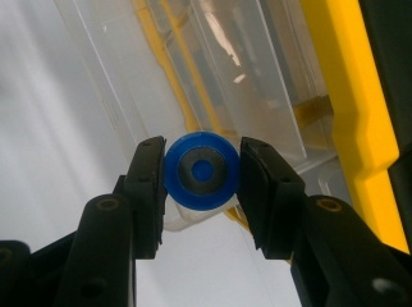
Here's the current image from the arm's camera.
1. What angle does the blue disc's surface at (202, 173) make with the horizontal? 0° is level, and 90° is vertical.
15°
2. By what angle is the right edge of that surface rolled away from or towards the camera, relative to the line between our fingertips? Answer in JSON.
{"direction": "towards", "degrees": 1}
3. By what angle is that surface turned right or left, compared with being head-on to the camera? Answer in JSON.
{"direction": "right", "degrees": 4}
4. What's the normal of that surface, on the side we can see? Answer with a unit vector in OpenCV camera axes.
x=0.08, y=0.01, z=-1.00
